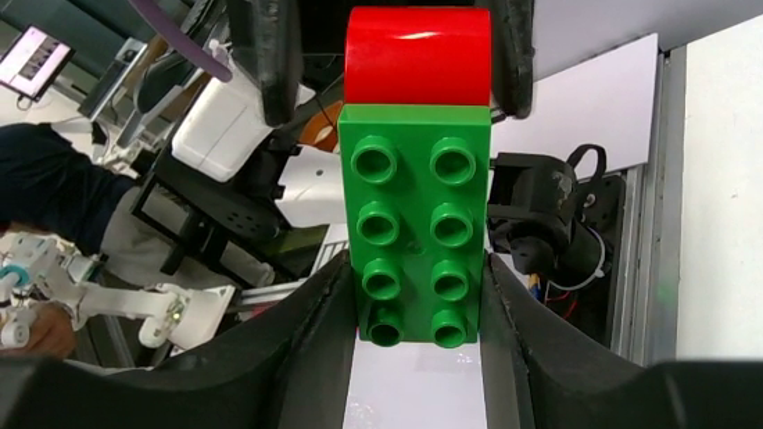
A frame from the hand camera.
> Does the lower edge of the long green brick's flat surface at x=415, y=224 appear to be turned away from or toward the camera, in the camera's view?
Away from the camera.
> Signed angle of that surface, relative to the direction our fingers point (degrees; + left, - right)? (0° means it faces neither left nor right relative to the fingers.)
1
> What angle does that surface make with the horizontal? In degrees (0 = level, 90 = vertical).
77°.
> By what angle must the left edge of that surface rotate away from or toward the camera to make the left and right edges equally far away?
Turn it 5° toward the camera.
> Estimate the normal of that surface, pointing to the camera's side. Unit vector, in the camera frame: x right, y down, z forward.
[-0.12, 0.52, -0.84]
